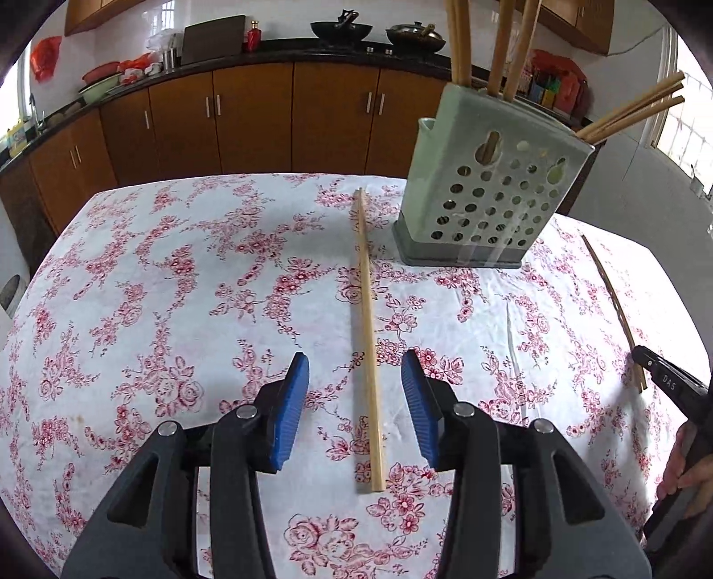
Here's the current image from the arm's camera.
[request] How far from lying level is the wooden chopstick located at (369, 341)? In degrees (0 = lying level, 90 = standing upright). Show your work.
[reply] Ends: upper (358, 188); lower (377, 491)
Axis, lower to upper (right, down, forward): x=-0.03, y=-0.78, z=0.63
Up: x=0.12, y=-0.63, z=-0.76
Result: 0°
